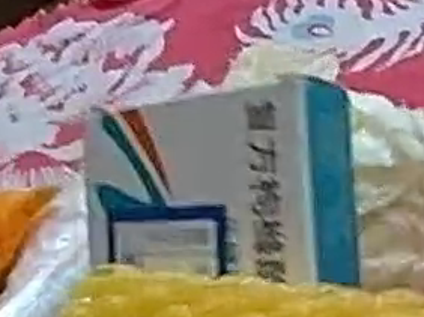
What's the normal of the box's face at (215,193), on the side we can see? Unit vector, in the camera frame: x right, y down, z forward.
x=-0.47, y=-0.05, z=-0.88
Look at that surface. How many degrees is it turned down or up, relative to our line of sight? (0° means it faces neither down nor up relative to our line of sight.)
1 degree up.
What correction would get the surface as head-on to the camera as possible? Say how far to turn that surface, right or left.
Turn it 27 degrees right.
